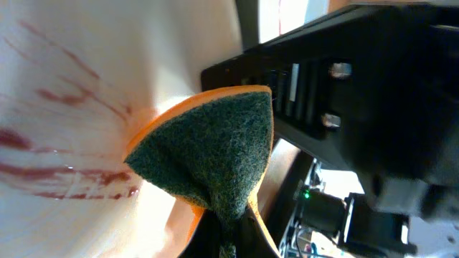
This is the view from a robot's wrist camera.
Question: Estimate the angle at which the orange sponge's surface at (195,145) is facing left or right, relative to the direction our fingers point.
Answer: Left by 1 deg.

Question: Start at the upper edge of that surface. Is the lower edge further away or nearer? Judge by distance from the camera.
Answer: Further away.

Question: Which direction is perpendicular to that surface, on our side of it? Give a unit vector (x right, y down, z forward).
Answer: (-0.02, 0.20, -0.98)

